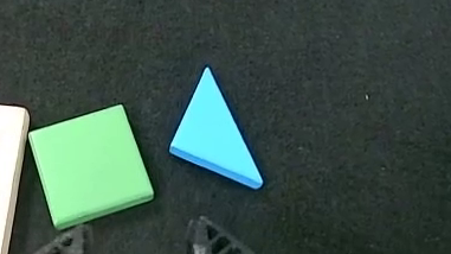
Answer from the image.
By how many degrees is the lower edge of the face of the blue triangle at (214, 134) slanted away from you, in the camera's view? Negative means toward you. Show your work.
Normal (right, down, forward): (0.15, -0.36, -0.92)
Result: -21

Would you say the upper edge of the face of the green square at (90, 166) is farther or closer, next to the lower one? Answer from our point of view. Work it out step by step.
Normal (right, down, forward): (0.14, -0.40, -0.91)
Result: Farther

